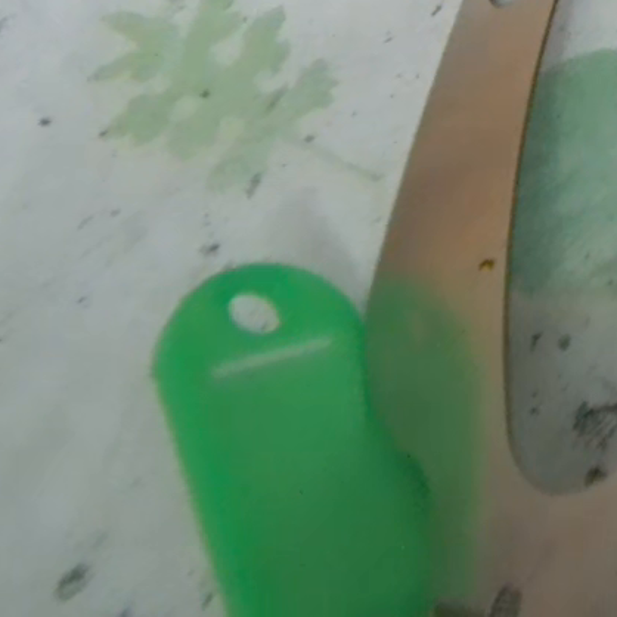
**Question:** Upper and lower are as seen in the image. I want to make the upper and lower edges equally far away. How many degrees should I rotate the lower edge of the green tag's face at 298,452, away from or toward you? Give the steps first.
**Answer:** Normal (right, down, forward): [0.40, -0.47, -0.79]
Result: turn it away from me by 27°

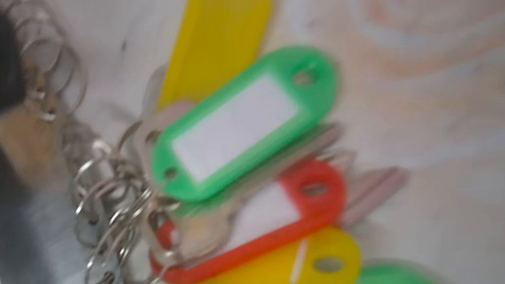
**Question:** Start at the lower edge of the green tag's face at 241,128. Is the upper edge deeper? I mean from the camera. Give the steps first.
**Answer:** Normal (right, down, forward): [0.07, -0.49, -0.87]
Result: yes

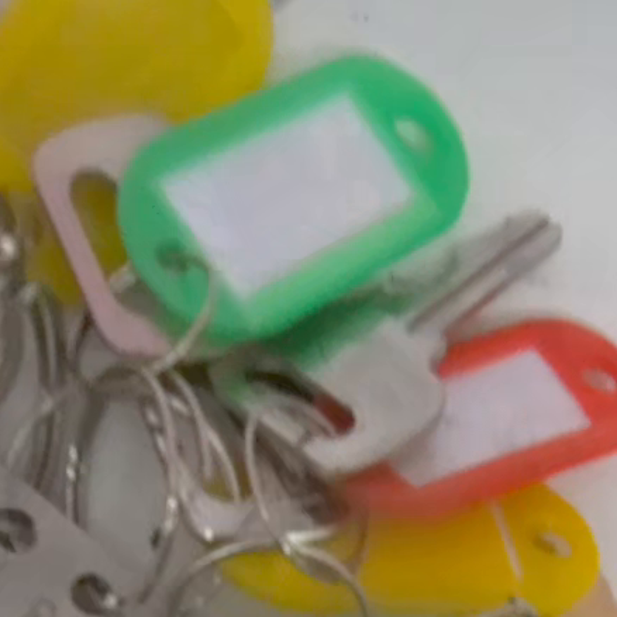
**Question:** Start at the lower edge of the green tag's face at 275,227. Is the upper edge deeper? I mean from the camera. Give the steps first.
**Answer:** Normal (right, down, forward): [0.32, -0.57, -0.76]
Result: yes

